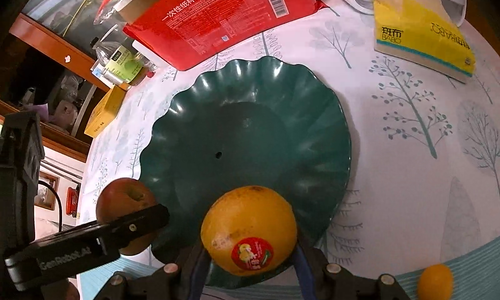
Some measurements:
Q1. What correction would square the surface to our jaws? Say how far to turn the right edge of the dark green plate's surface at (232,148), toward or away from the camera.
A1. turn it away from the camera by 24°

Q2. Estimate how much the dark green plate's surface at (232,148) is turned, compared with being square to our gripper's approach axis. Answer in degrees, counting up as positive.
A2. 30

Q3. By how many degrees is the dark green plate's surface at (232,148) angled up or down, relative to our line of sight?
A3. up by 26°

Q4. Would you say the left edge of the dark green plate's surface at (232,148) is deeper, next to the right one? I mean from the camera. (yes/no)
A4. yes

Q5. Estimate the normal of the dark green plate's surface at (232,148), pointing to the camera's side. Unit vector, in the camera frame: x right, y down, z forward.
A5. (-0.41, -0.38, -0.83)

